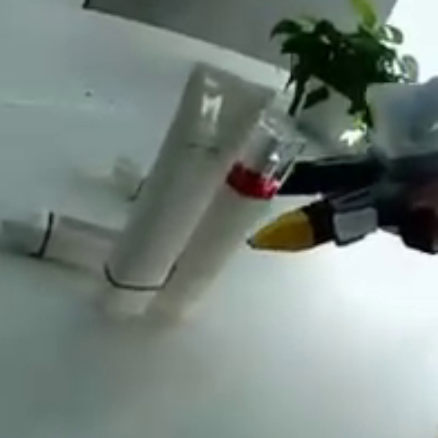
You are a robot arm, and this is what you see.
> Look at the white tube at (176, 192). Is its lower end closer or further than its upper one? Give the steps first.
Ends: lower (113, 312); upper (237, 71)
Axis, upper to lower (right, down, forward): (-0.46, 0.78, 0.43)
Result: Further.
